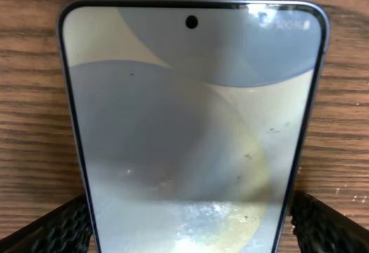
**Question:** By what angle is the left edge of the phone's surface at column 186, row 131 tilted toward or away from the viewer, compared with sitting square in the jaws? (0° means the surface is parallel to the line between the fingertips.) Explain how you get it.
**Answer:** Normal (right, down, forward): (-0.01, 0.37, -0.93)
Line between the fingertips: (1.00, 0.01, 0.00)
Result: 0°

